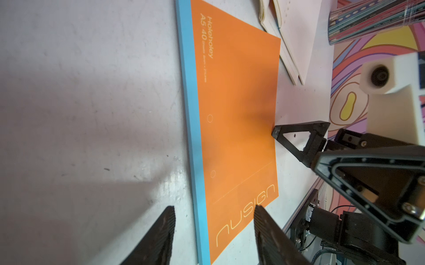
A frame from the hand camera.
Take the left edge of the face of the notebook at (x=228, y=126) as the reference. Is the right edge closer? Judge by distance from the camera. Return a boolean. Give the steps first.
Normal (right, down, forward): [0.68, 0.09, -0.73]
Result: False
